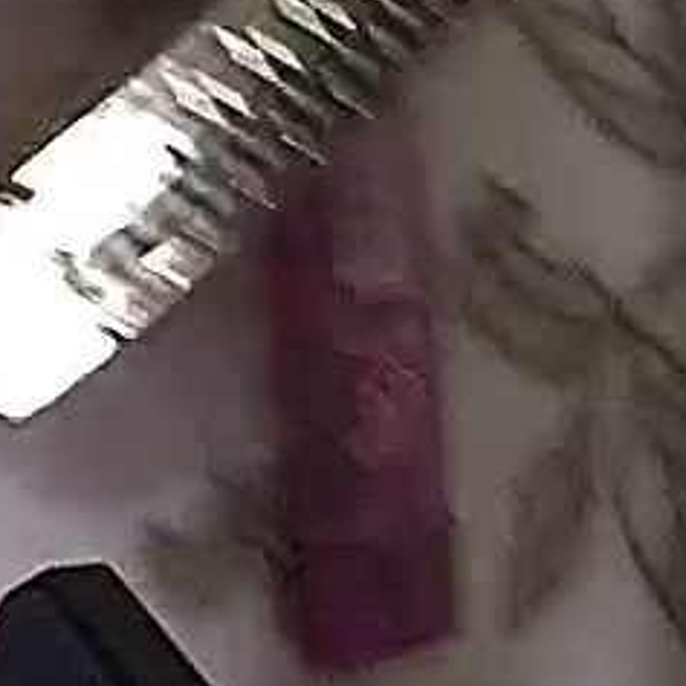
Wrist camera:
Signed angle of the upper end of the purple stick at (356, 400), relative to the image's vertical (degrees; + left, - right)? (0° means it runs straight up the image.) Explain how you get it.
Ends: upper (330, 128); lower (365, 672)
Result: 4
